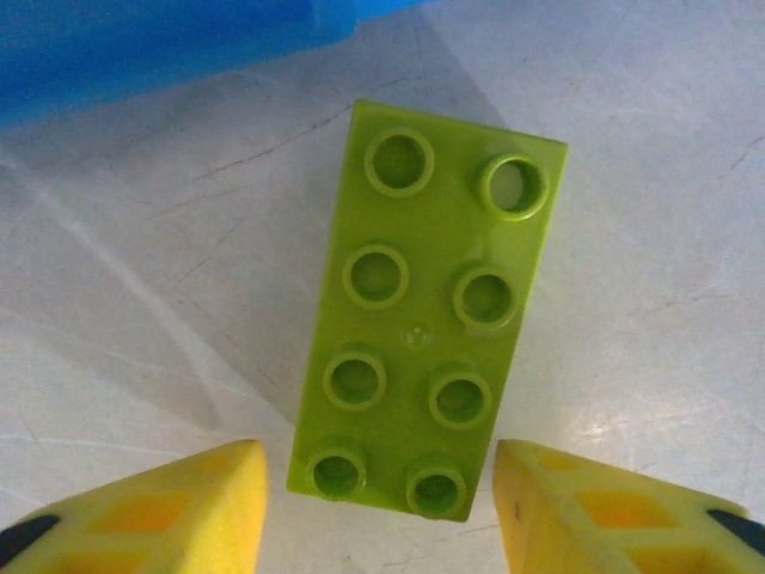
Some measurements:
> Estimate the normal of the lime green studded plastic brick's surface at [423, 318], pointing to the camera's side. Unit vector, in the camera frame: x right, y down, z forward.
[-0.02, 0.21, -0.98]
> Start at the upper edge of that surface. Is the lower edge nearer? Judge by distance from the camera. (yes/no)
No
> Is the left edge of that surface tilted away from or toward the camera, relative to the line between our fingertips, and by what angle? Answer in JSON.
{"direction": "away", "degrees": 2}
